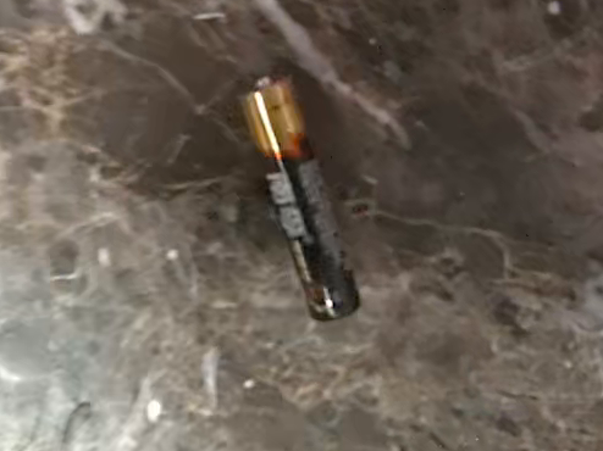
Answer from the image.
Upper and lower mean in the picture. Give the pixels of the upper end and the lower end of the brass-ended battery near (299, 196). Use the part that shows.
(263, 79) and (337, 318)
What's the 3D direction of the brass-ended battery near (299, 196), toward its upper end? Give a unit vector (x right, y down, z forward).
[-0.29, -0.90, -0.32]
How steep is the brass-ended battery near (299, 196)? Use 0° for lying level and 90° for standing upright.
3°.
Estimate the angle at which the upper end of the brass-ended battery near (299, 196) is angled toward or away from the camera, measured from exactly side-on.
Toward by 18°.
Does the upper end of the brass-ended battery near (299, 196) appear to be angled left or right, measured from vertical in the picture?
Left.
